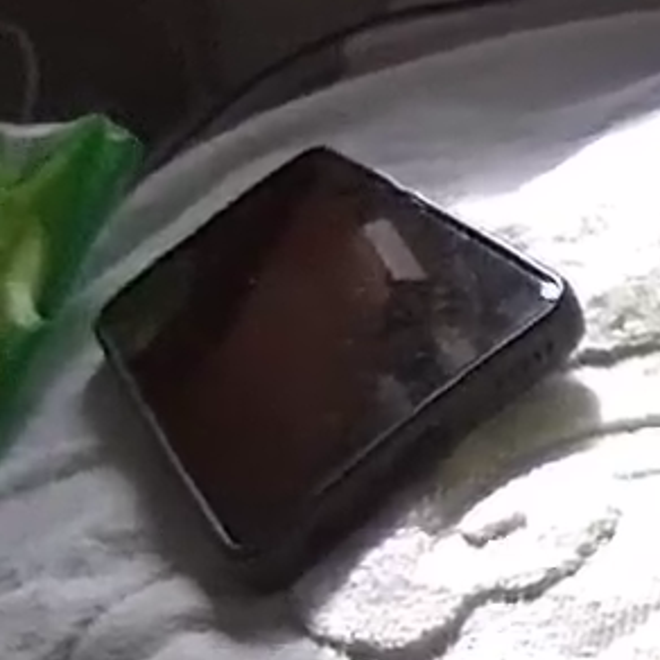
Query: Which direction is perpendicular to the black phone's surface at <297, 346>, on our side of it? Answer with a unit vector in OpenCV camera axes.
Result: [-0.48, -0.77, -0.42]
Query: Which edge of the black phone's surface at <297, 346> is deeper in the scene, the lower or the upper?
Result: The upper edge.
